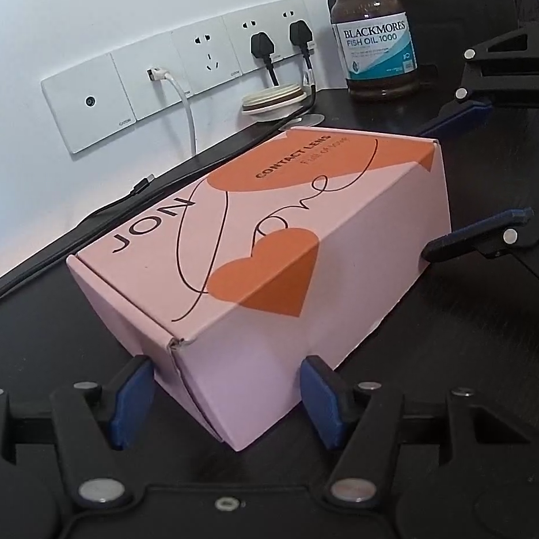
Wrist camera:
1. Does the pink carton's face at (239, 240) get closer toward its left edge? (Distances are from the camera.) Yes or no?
No
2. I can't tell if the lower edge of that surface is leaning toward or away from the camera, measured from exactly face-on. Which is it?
Toward
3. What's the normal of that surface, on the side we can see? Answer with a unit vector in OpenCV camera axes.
x=-0.22, y=-0.79, z=-0.57
